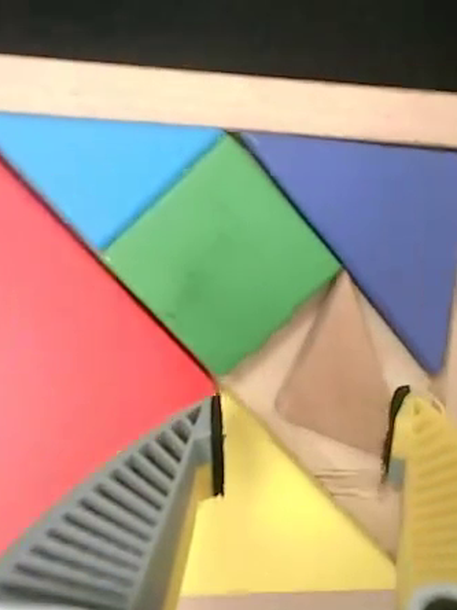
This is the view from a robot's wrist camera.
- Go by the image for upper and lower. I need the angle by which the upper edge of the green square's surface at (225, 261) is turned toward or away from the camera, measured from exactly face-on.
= 5 deg toward
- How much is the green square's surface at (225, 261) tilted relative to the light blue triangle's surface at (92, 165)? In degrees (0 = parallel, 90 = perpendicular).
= 1 deg
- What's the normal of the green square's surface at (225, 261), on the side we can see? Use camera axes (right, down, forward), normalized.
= x=0.07, y=0.15, z=-0.99
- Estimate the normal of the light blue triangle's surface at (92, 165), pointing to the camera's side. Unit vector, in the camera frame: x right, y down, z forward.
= x=0.08, y=0.13, z=-0.99
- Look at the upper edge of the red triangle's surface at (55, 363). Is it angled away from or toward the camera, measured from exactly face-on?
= toward
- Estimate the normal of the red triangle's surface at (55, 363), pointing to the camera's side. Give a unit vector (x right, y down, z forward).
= x=0.08, y=0.16, z=-0.98
